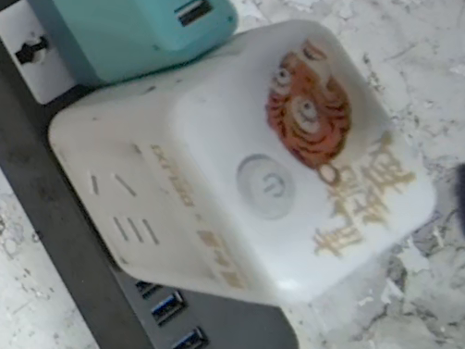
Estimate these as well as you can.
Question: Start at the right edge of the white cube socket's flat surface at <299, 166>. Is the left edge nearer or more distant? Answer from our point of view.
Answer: Nearer

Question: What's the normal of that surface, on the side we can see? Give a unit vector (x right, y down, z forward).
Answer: [0.53, -0.13, -0.84]

